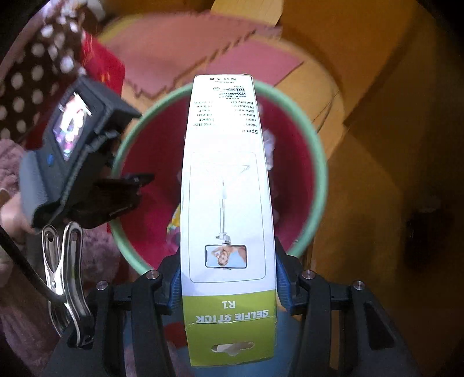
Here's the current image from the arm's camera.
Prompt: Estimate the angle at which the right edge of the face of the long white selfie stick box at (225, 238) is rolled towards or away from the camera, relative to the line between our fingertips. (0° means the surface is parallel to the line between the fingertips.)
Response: 4° away

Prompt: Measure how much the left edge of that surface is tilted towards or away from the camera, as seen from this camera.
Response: 2° towards

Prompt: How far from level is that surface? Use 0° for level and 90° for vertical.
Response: 12°

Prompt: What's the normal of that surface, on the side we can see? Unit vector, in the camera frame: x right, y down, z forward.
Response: (0.07, -0.34, -0.94)

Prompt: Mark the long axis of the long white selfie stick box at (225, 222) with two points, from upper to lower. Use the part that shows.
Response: (225, 74) and (229, 368)

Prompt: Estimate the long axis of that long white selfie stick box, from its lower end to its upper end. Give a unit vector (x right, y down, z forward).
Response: (-0.02, -0.94, 0.34)

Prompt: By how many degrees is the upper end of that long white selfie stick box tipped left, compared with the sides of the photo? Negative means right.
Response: 1

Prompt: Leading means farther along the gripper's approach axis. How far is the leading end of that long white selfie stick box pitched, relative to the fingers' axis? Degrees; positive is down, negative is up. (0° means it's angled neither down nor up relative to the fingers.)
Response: -57

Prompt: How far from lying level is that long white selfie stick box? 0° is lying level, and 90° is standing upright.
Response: 7°

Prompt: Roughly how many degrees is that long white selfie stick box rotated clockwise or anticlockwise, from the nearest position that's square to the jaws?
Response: 2° anticlockwise

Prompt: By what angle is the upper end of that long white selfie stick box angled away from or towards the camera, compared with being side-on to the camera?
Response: 20° away

